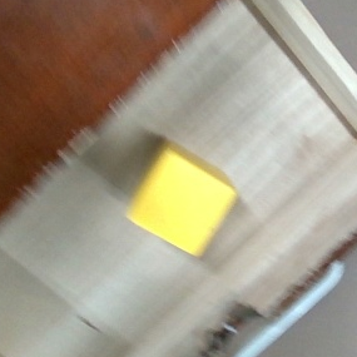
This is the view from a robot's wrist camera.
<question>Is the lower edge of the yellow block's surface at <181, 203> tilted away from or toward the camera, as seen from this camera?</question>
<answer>Away from the camera.</answer>
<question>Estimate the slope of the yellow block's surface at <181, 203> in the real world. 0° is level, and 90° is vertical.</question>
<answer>4 degrees.</answer>
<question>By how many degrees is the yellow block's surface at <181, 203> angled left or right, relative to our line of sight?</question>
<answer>3 degrees left.</answer>
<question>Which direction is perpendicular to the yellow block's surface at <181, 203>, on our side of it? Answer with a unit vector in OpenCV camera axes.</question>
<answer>[-0.05, 0.19, -0.98]</answer>
